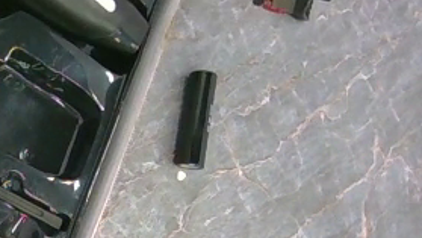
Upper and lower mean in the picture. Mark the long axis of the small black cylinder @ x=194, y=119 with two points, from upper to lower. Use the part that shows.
x=202, y=70 and x=187, y=168
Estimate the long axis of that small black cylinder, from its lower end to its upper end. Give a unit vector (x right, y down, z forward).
[0.12, -0.95, 0.28]
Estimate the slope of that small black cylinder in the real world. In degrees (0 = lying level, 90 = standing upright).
0°.
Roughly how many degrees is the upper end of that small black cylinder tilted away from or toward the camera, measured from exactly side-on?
Away from the camera by 16°.
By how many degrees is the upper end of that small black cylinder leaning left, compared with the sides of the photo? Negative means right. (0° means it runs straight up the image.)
-9
